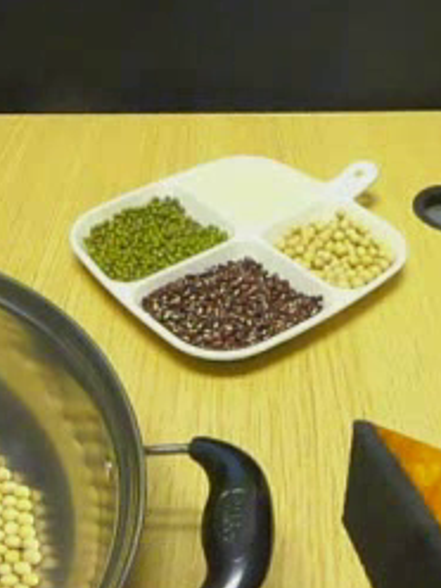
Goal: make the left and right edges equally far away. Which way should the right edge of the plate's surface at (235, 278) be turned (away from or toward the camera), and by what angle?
Turn it 1 degree away from the camera.
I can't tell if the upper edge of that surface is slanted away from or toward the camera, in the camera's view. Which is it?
Away from the camera.
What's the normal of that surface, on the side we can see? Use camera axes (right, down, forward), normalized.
[-0.03, -0.73, -0.69]
